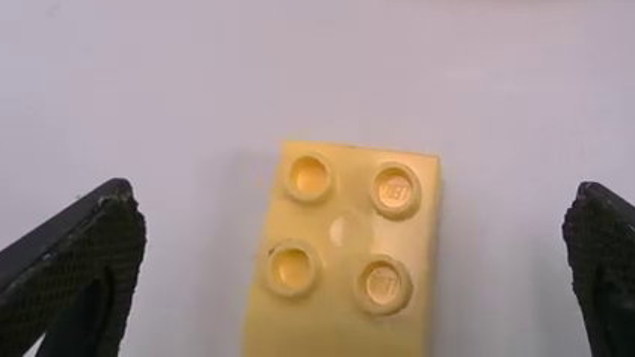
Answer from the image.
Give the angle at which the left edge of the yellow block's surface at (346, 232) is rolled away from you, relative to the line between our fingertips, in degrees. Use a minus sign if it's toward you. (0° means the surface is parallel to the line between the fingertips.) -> 8
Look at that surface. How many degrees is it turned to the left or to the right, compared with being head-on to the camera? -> 8 degrees to the left
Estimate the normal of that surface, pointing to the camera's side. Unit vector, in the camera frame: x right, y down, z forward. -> (-0.19, -0.19, -0.96)
